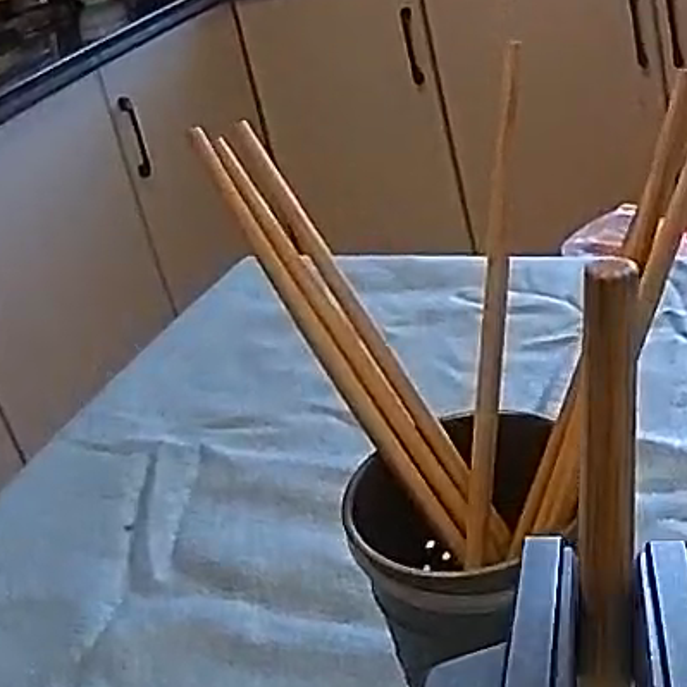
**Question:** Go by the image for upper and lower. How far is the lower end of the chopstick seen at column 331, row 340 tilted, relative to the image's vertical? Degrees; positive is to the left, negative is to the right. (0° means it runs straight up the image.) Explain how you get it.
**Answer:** Ends: lower column 468, row 551; upper column 203, row 124
Result: -32

